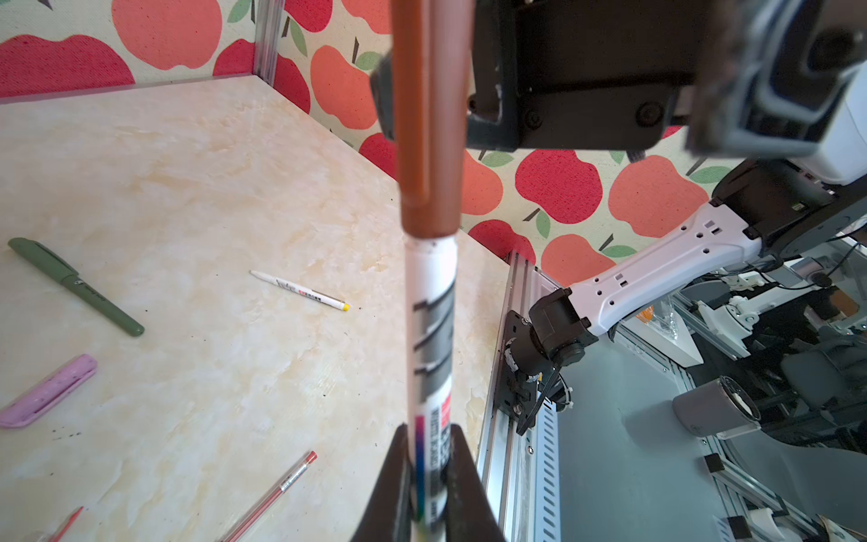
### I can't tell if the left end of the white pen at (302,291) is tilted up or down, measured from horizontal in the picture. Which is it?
Up.

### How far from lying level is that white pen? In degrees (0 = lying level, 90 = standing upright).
1 deg.

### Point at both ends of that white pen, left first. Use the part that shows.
(249,271) and (349,308)

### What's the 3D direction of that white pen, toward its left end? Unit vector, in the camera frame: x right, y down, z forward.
x=-0.89, y=-0.36, z=-0.29

